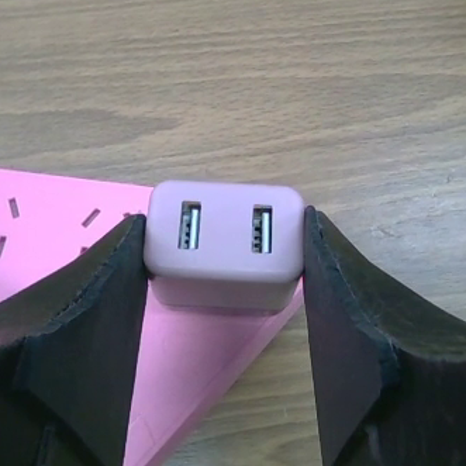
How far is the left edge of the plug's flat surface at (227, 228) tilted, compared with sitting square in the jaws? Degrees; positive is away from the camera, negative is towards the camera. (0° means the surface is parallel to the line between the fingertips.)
-2
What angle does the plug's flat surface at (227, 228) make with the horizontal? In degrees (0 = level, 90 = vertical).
8 degrees
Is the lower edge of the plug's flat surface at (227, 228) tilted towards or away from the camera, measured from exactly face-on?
Towards
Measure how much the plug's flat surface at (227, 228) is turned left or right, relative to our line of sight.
0 degrees
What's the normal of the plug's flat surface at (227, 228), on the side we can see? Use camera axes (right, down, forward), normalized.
(0.01, -0.21, -0.98)
